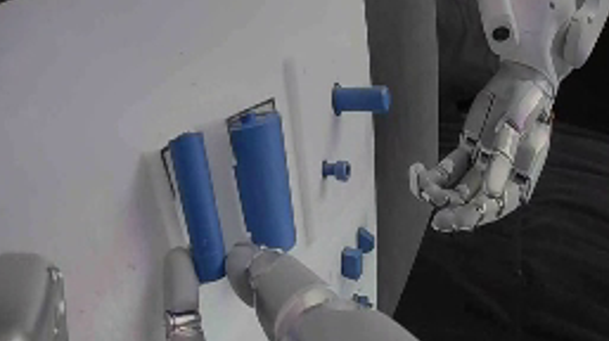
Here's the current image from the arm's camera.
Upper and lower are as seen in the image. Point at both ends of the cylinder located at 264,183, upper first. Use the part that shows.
252,112 and 275,253
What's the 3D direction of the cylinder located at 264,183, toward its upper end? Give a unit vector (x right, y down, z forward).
(-0.13, -0.94, -0.31)
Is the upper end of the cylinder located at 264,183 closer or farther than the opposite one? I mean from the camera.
Closer.
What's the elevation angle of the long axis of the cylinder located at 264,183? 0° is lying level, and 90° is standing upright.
1°.
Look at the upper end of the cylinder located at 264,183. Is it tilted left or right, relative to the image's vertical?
Left.
